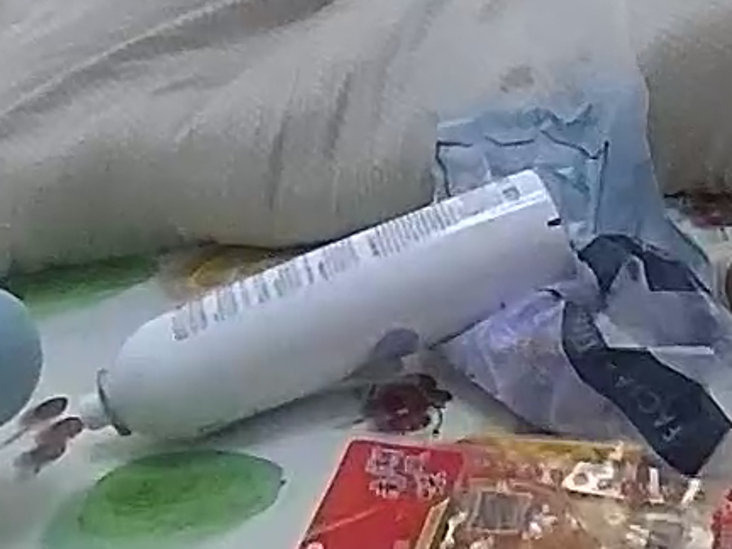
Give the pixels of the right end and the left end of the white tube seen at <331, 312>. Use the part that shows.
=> <560, 216> and <105, 413>
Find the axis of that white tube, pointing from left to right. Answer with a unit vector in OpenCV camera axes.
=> x=0.92, y=-0.40, z=-0.03
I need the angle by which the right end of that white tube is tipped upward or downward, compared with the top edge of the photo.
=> 23 degrees up
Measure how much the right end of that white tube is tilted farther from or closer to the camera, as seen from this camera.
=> 4 degrees closer
